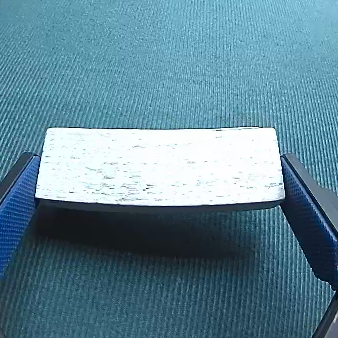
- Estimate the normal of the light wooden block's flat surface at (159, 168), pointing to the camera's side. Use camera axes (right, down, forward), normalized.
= [-0.03, -0.33, -0.94]
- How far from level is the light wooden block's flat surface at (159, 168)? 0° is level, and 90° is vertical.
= 10°
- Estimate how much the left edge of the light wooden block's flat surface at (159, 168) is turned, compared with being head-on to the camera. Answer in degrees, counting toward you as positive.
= -3
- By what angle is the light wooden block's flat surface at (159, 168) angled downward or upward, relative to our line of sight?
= up by 20°
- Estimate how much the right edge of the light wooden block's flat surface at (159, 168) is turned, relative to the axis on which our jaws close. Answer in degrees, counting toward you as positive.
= 4
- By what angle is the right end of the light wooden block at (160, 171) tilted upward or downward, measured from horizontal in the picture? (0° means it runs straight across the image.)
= 0°
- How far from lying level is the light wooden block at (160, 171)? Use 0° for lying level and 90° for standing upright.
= 9°
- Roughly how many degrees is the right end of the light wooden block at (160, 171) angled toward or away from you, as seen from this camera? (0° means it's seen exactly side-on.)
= toward by 4°
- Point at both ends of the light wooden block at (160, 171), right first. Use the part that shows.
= (283, 165) and (36, 165)
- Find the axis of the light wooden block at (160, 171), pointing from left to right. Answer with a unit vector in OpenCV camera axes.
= [1.00, -0.01, -0.03]
